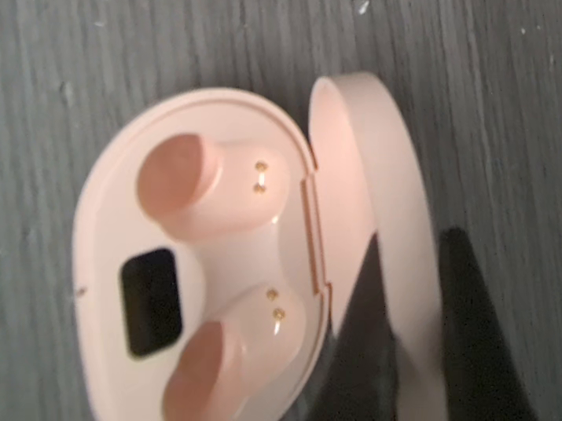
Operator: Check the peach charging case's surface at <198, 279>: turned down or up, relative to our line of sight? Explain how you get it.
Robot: Normal (right, down, forward): [0.17, 0.30, -0.94]
Result: Down
